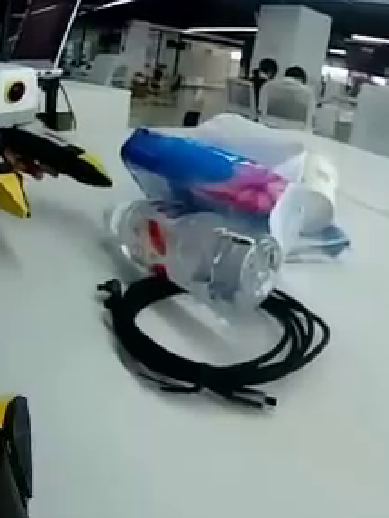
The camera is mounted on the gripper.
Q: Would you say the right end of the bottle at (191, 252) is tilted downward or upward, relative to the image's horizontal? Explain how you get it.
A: Ends: right (271, 290); left (112, 213)
Result: Down.
